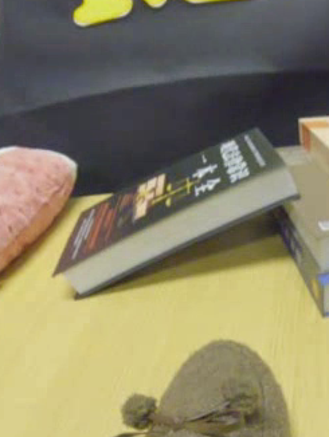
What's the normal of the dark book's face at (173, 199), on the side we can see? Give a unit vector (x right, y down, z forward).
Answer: [-0.53, -0.76, -0.38]
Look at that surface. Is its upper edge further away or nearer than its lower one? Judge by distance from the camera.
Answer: further away
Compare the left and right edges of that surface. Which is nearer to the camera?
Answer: the right edge
